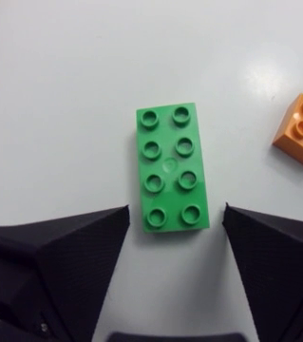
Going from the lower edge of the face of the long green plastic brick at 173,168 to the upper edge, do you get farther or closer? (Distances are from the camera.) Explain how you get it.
Normal (right, down, forward): [-0.14, -0.15, -0.98]
Result: Farther.
